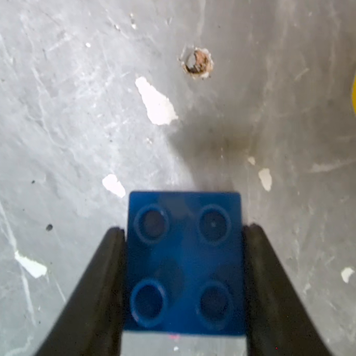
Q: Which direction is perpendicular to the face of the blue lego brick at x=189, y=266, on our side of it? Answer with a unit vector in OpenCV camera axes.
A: (-0.01, 0.07, -1.00)
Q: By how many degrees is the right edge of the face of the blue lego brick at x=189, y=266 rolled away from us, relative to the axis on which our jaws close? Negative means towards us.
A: 0
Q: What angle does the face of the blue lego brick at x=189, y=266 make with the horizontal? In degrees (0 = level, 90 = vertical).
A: 30°
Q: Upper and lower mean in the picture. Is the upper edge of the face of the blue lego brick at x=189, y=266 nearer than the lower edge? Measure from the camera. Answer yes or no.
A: yes
